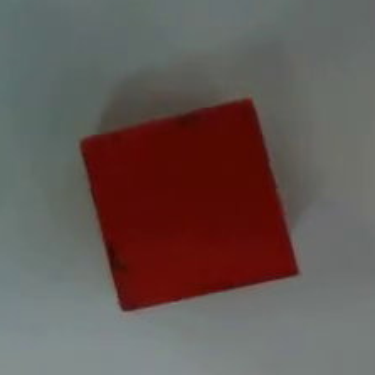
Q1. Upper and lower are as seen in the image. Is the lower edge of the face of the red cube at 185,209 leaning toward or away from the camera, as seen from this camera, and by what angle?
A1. toward by 2°

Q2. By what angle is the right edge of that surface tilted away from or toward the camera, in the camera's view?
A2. away by 3°

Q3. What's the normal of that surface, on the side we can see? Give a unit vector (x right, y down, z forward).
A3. x=0.06, y=-0.05, z=-1.00

